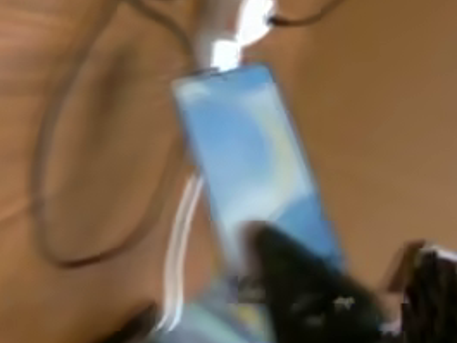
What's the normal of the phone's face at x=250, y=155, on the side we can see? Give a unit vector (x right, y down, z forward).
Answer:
(0.22, -0.23, -0.95)
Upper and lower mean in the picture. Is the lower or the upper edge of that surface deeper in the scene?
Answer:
Upper.
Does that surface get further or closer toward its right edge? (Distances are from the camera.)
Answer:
Further.
